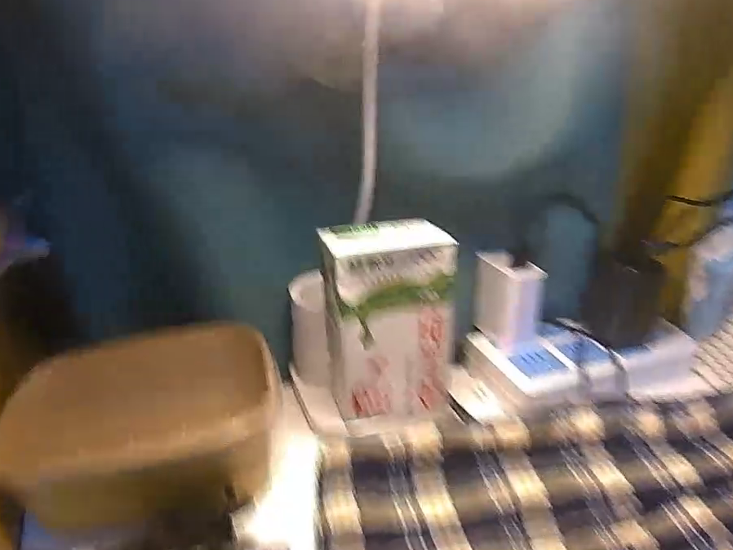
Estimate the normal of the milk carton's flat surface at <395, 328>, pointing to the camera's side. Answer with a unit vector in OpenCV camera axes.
x=0.25, y=0.31, z=-0.92
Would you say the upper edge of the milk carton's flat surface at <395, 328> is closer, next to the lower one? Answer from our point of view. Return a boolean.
true
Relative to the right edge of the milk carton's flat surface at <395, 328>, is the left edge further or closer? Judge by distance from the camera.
closer
